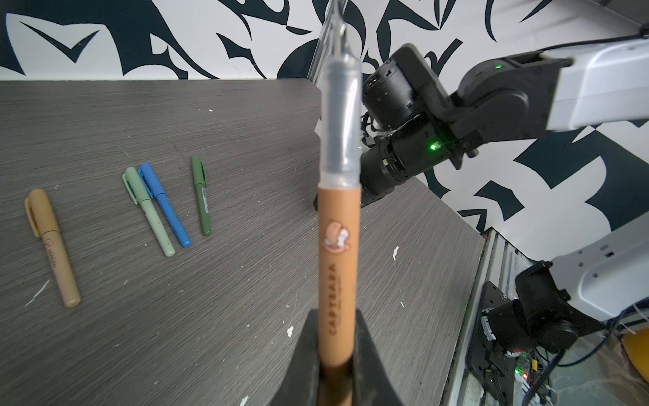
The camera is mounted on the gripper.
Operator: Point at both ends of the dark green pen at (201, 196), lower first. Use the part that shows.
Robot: (207, 236) and (196, 156)
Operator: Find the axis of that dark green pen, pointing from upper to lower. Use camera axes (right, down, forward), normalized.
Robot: x=0.38, y=0.79, z=-0.48
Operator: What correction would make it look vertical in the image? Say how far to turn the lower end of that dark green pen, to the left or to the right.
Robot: turn it 8 degrees to the left
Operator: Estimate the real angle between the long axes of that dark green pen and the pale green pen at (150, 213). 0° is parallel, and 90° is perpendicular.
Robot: 19 degrees
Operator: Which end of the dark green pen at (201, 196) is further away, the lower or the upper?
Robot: the upper end
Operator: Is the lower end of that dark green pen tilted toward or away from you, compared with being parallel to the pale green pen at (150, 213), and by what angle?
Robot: 3 degrees toward me
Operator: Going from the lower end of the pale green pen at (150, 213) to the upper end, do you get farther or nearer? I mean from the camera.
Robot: farther
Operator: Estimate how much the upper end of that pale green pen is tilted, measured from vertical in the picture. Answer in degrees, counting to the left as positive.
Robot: 28
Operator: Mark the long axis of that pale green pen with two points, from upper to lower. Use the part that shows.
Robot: (126, 168) and (172, 256)
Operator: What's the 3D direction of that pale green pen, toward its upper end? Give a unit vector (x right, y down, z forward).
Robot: x=-0.64, y=-0.71, z=0.30
